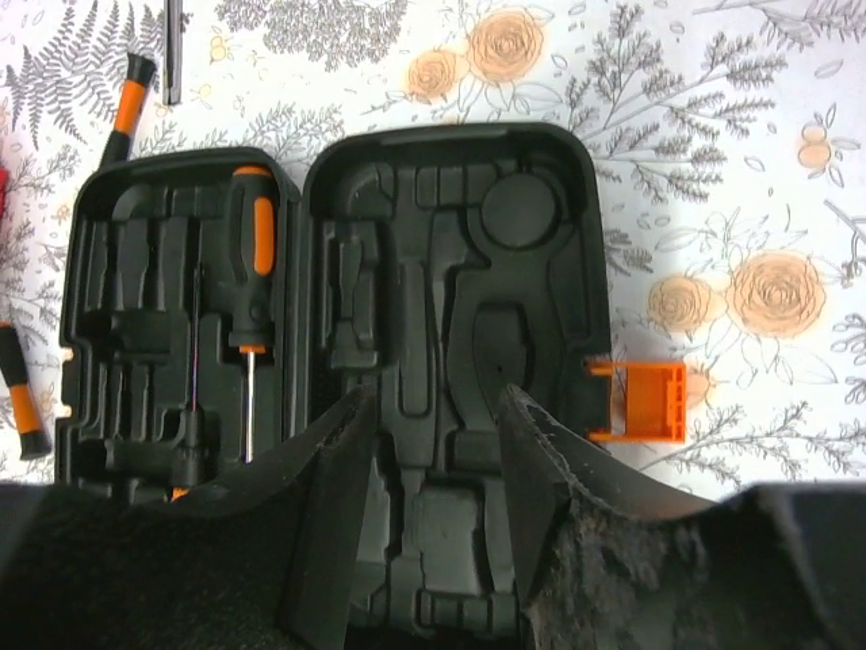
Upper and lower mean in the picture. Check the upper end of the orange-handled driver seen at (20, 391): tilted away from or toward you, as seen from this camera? Away from me
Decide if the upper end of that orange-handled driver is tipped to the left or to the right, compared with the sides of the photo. To the left
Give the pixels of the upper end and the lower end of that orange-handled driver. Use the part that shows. (2, 322) and (37, 458)
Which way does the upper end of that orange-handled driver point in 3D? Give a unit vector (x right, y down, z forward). [-0.37, -0.91, 0.18]
